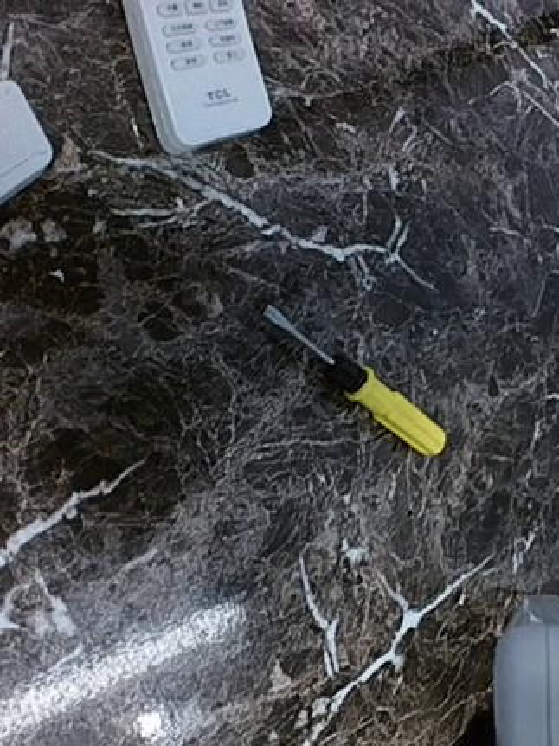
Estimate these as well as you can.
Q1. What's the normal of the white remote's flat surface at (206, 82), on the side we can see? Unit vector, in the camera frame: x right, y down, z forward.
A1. (0.62, -0.02, -0.78)

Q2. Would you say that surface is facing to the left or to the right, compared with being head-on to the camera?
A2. right

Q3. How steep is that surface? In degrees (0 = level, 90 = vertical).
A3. 2°

